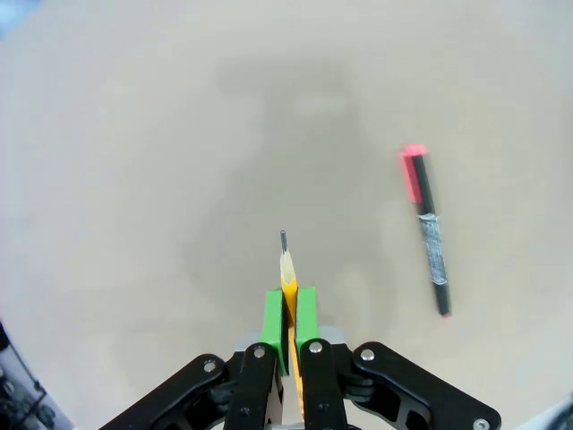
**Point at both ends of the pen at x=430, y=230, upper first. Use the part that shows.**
x=407, y=145 and x=446, y=316

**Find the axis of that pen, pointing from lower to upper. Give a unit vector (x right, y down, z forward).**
(-0.35, -0.91, -0.22)

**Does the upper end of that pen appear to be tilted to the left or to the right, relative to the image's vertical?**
Left.

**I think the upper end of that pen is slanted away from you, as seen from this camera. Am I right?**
Nope.

